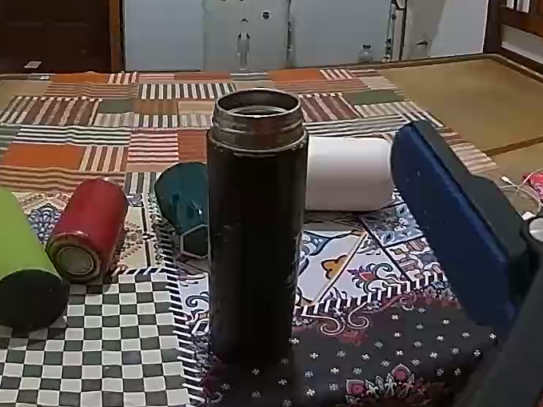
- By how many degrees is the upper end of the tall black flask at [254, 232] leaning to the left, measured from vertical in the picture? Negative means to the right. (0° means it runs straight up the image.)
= -2
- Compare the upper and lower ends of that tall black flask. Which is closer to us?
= Upper.
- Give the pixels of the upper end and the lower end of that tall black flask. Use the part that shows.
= [258, 89] and [246, 372]
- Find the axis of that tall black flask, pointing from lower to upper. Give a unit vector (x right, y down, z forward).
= (0.03, -0.87, -0.49)
